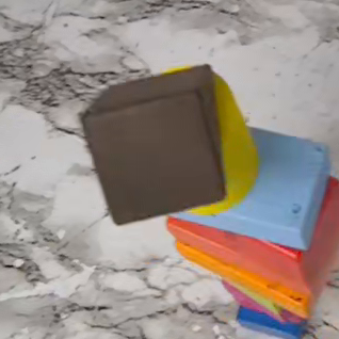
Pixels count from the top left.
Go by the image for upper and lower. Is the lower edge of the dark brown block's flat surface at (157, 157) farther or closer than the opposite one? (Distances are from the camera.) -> farther
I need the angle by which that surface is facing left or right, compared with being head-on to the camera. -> 13 degrees left
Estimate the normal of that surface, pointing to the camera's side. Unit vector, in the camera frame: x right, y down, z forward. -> x=-0.20, y=0.34, z=-0.92
